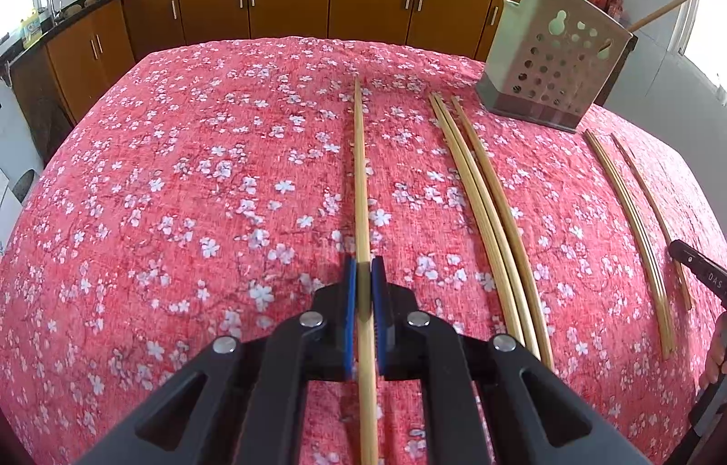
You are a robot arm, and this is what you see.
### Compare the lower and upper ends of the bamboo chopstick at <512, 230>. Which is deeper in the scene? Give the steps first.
Ends: lower <547, 371>; upper <452, 96>
Axis, upper to lower (right, down, forward): x=0.04, y=0.85, z=-0.52
Result: Upper.

